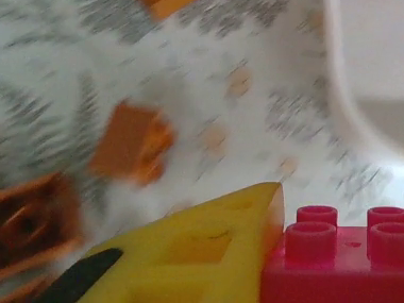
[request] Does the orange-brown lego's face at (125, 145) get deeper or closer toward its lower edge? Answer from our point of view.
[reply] Closer
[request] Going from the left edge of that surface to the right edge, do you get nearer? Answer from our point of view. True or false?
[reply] True
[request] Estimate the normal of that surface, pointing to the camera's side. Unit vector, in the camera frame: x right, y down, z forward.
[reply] x=-0.10, y=-0.20, z=-0.97
